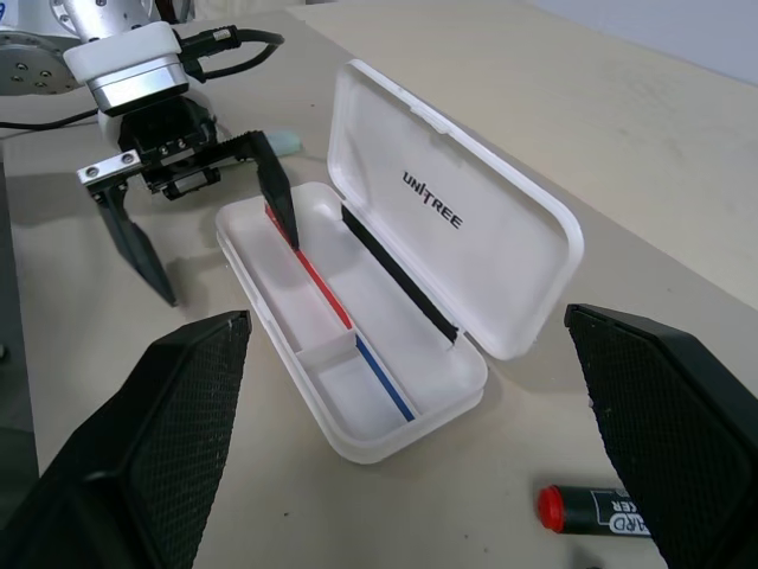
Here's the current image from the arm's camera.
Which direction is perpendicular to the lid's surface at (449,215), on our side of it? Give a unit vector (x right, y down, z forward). (-0.82, 0.31, -0.48)
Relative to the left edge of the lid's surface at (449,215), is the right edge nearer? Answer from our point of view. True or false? true
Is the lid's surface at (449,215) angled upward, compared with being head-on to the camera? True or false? false
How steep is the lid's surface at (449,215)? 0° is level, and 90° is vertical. 86 degrees
